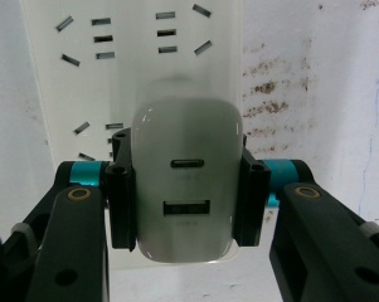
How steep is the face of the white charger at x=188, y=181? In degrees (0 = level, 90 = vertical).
6°

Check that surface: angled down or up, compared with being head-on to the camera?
down

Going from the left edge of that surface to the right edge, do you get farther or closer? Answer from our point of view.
farther

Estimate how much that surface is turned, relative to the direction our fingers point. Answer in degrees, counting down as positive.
-6

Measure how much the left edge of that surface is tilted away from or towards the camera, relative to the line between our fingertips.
0°

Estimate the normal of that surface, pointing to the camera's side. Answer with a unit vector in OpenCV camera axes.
[0.15, 0.21, -0.97]

